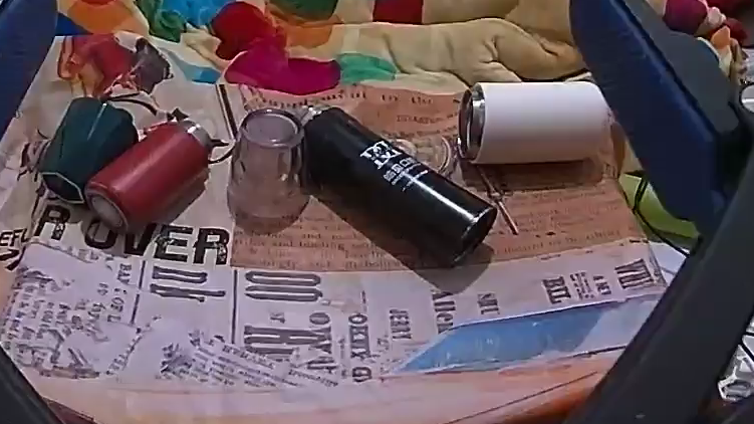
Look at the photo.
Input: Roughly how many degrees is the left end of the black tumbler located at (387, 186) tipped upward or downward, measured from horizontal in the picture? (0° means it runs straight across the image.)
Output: Upward by 36°.
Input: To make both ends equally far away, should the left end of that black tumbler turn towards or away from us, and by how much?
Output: Turn it towards us by 25°.
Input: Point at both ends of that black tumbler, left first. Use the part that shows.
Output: (300, 119) and (477, 249)
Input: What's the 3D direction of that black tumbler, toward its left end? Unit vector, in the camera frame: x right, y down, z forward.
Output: x=-0.70, y=-0.59, z=0.40
